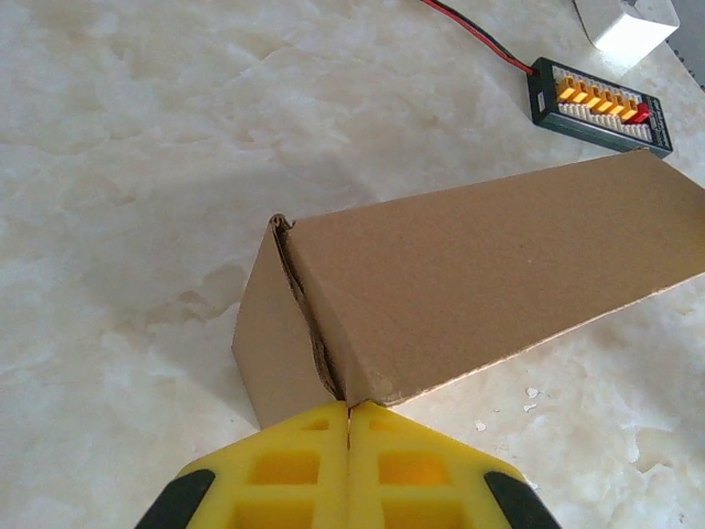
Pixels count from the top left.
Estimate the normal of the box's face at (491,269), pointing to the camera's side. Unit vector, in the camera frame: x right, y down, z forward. [0.21, -0.60, -0.77]
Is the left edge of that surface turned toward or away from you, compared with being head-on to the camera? Toward me
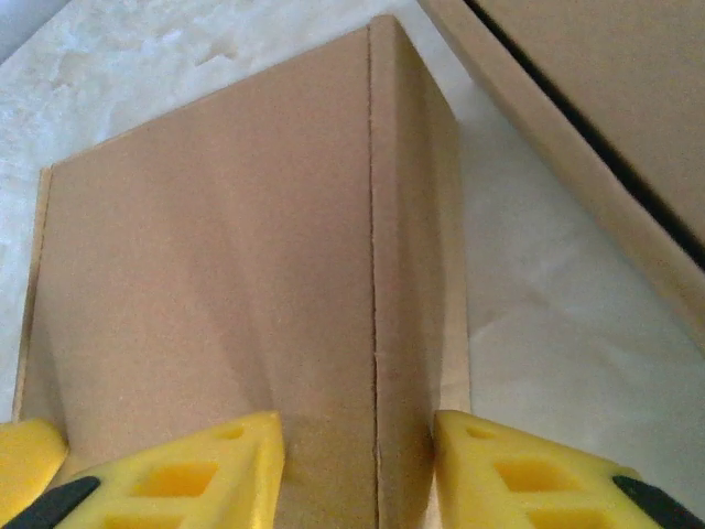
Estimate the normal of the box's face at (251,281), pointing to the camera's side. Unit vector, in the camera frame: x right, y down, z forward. [-0.49, -0.16, -0.85]
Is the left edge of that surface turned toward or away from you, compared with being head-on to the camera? Away from me
